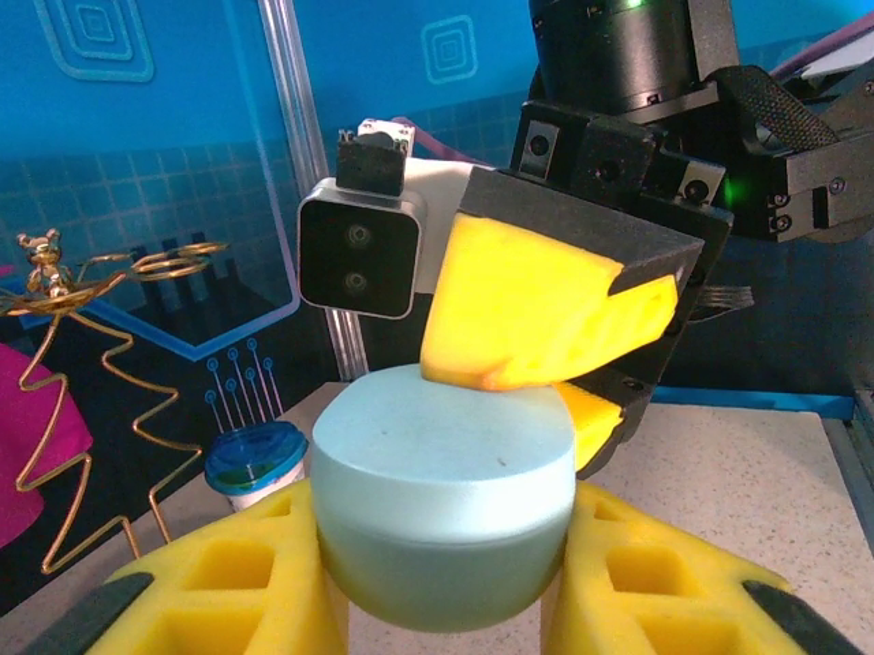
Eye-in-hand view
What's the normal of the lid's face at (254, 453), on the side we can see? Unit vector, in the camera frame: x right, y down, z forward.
(-0.03, -0.88, -0.47)
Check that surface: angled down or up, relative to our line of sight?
Up
